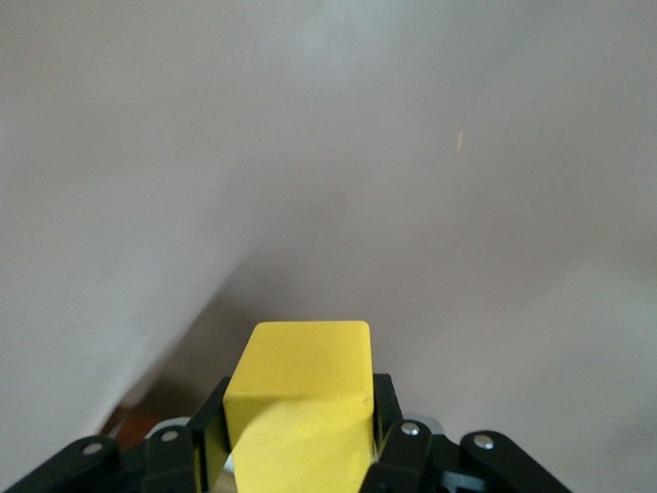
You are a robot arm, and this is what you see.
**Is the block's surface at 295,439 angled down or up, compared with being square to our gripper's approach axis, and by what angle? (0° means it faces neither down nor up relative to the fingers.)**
4 degrees down

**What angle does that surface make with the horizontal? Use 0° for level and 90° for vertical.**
12 degrees

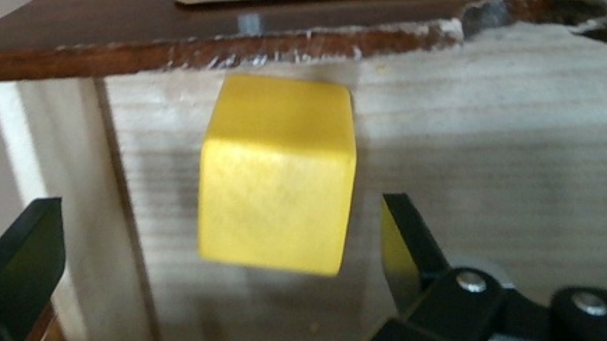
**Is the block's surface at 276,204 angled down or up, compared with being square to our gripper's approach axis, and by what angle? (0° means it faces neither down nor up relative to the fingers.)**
12 degrees down

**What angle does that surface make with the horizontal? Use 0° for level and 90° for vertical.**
1 degree

